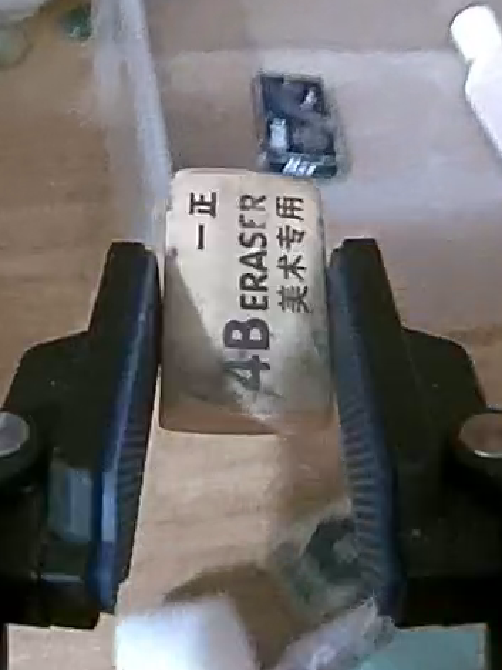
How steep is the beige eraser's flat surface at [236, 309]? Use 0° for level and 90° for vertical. 14°.
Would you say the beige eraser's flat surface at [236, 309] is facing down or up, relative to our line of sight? Up.
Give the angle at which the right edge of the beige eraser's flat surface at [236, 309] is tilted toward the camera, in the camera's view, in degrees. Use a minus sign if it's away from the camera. -8
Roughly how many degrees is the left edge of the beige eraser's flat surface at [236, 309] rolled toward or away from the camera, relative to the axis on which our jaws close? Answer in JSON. {"direction": "toward", "degrees": 7}
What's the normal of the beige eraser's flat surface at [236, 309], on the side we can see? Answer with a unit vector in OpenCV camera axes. [0.14, -0.34, -0.93]
